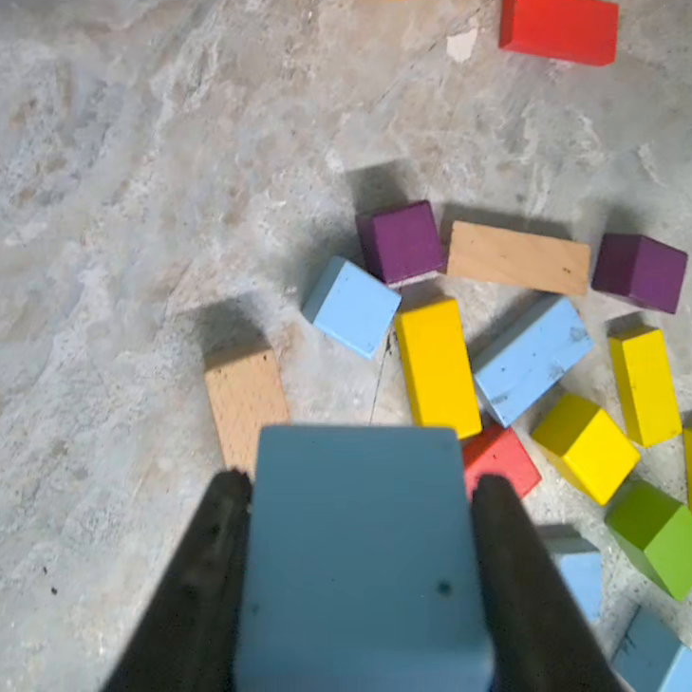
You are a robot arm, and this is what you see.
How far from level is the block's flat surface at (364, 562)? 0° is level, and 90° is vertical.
48°
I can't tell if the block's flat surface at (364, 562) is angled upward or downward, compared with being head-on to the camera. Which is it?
Up
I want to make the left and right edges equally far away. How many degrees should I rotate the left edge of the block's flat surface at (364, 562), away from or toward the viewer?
Turn it away from the viewer by 5°
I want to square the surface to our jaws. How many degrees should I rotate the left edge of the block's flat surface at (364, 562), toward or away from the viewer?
Turn it away from the viewer by 4°
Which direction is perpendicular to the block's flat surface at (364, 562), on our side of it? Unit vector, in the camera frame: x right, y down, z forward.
(0.06, -0.58, -0.81)
